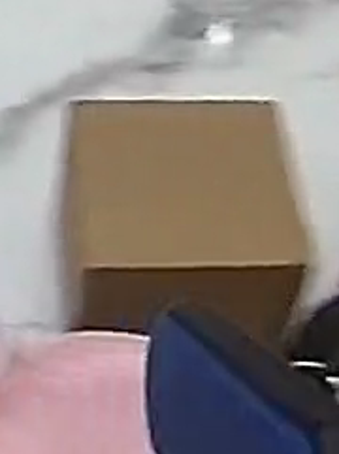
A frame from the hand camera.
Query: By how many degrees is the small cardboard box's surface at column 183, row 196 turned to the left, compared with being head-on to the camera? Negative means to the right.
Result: -11
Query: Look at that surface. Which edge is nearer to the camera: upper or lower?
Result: lower
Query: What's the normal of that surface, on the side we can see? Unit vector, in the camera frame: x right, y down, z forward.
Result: x=0.14, y=-0.64, z=-0.75
